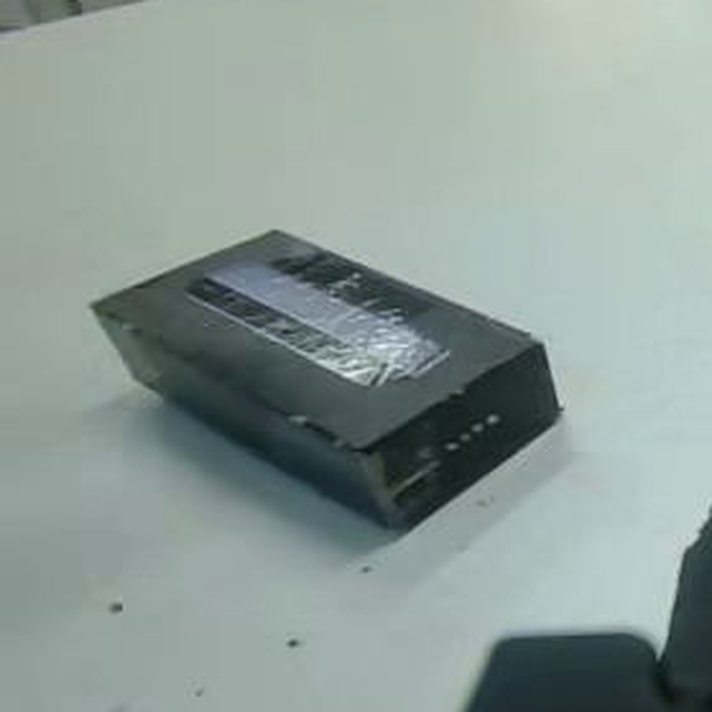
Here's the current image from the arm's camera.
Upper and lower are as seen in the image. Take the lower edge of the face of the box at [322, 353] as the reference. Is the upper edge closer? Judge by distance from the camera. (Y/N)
N
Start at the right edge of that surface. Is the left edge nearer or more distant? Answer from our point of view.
more distant
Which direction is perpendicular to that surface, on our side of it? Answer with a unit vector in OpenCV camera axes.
(-0.30, -0.81, -0.50)
